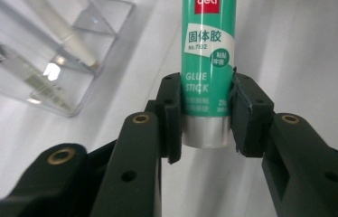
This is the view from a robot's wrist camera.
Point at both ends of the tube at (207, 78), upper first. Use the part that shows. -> (212, 0) and (203, 148)
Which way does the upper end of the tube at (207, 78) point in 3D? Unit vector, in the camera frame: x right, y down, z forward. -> [0.04, -0.99, -0.10]
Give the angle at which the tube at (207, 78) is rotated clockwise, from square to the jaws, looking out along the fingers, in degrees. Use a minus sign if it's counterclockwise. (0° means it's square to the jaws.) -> 3
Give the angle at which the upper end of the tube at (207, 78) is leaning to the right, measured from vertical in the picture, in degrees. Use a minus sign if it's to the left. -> 4
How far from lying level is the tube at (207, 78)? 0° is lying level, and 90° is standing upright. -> 23°
